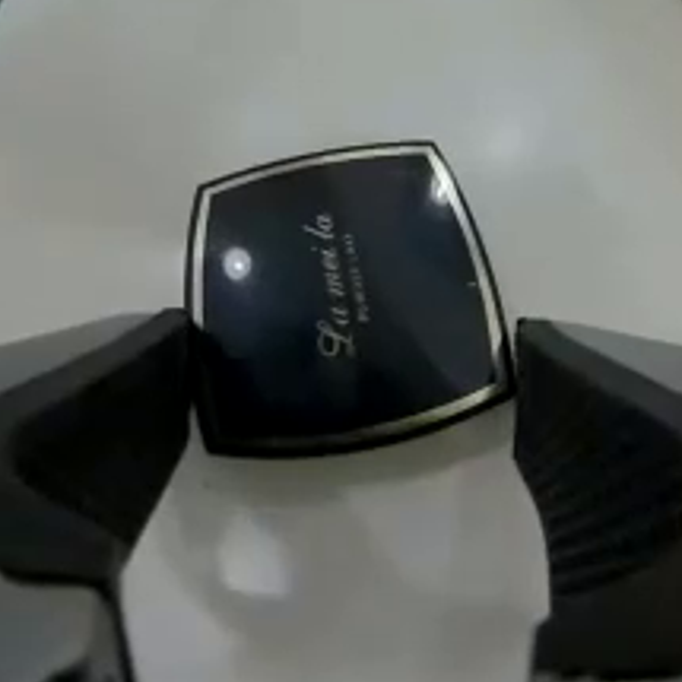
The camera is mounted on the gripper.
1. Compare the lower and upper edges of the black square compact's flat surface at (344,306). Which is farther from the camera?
upper
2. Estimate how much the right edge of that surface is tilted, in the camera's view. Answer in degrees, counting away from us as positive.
-5
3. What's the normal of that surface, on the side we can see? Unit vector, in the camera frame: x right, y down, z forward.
(-0.09, -0.16, -0.98)
